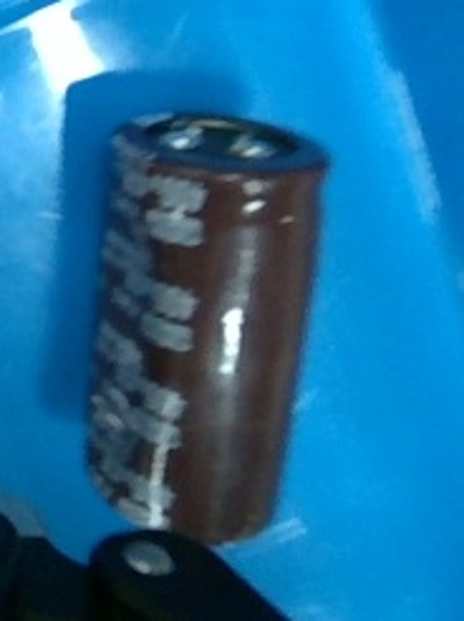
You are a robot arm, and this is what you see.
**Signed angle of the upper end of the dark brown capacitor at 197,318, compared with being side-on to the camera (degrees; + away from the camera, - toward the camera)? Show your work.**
Ends: upper 216,115; lower 177,534
Axis, lower to upper (right, down, forward): [0.12, -0.89, -0.43]
Result: -27

